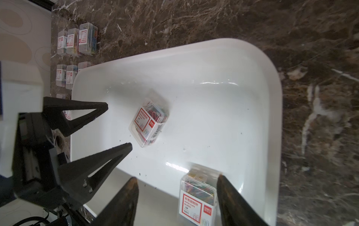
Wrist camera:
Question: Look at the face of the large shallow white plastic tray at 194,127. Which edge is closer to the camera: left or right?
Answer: right

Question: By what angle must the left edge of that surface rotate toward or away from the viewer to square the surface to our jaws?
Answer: turn it 30 degrees toward the viewer

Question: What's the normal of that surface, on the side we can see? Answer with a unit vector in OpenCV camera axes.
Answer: x=-0.49, y=0.02, z=-0.87

